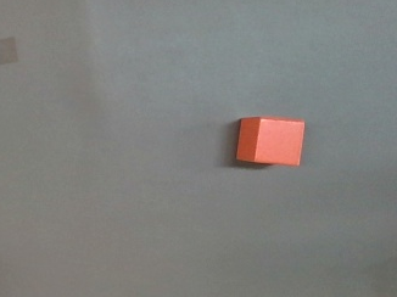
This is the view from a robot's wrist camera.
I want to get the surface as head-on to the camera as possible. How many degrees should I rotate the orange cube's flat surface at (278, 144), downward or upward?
Turn it downward by 2°.
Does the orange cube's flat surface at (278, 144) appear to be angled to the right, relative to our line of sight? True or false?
True.
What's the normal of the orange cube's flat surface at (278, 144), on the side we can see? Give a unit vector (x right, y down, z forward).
x=0.28, y=-0.02, z=-0.96
